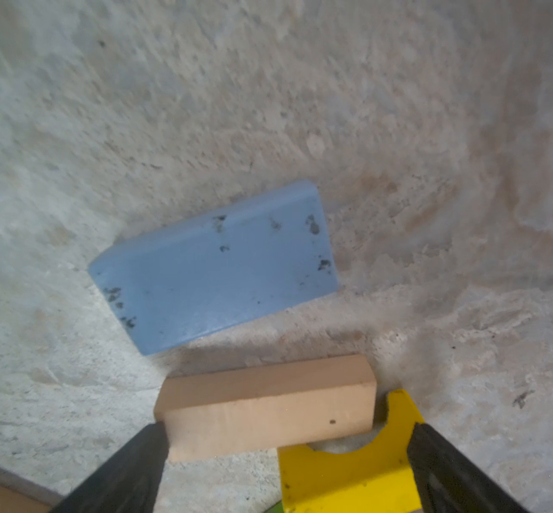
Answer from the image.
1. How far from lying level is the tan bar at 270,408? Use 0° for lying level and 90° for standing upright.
1 degree
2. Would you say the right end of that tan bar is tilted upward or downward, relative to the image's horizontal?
Up
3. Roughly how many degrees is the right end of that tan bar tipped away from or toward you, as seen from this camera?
0 degrees
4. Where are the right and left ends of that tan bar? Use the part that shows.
378,391 and 153,427
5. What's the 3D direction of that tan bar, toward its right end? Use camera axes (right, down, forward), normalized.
[0.99, -0.09, 0.07]
